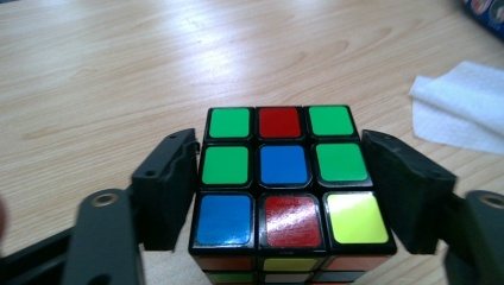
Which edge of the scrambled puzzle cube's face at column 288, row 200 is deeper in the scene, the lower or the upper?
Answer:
the upper edge
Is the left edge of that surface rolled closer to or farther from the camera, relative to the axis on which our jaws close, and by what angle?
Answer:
2° closer to the camera
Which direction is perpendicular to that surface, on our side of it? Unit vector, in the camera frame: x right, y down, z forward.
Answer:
x=0.04, y=-0.62, z=-0.79
